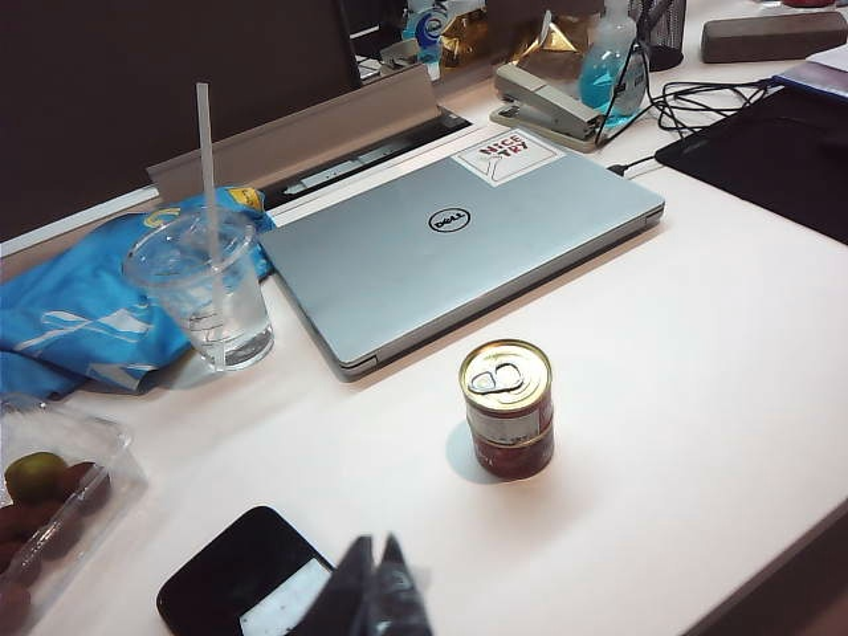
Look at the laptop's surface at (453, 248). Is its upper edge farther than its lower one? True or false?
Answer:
True
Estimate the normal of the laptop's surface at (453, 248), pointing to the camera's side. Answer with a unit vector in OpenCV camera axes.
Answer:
[-0.17, -0.73, -0.66]
